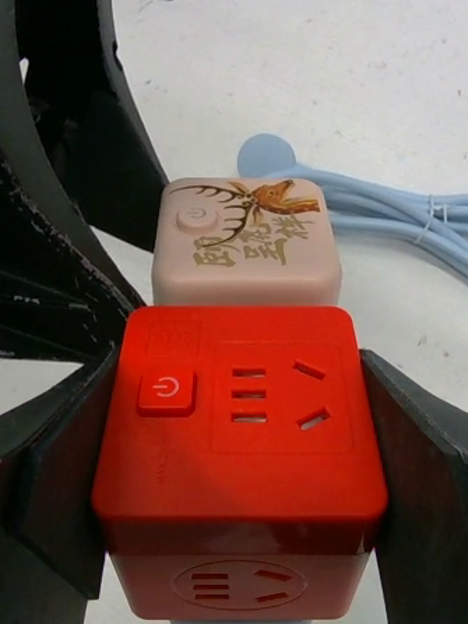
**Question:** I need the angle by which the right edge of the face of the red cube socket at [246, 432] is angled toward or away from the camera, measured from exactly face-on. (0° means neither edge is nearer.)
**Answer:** 0°

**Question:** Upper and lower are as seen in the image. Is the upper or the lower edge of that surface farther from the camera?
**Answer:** upper

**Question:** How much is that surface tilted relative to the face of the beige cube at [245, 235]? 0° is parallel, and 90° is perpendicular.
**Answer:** 2°

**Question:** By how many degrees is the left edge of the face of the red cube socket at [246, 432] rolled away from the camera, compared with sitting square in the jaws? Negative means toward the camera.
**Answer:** 0

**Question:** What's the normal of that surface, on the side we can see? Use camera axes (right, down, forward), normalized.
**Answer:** [-0.02, -0.67, -0.74]

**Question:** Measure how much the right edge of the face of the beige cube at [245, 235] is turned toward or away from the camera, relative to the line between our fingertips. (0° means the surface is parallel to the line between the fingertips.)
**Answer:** away by 2°

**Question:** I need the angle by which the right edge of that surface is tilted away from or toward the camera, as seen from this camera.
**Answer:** away by 2°

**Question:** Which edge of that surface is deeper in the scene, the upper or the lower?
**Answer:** upper

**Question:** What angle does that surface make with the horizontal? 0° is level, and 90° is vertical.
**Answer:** 23°

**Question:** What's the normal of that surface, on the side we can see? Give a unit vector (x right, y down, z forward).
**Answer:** [0.01, -0.66, -0.75]

